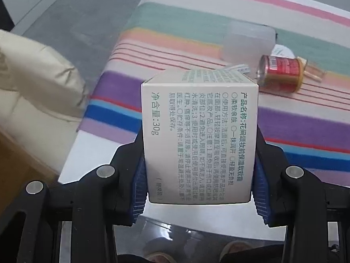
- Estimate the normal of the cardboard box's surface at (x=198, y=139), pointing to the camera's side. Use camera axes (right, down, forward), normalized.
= [-0.11, 0.33, -0.94]
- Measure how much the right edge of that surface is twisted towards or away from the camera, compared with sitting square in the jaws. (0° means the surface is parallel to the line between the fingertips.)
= towards by 2 degrees
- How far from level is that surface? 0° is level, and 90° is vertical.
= 42 degrees
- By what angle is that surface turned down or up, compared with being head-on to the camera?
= down by 21 degrees
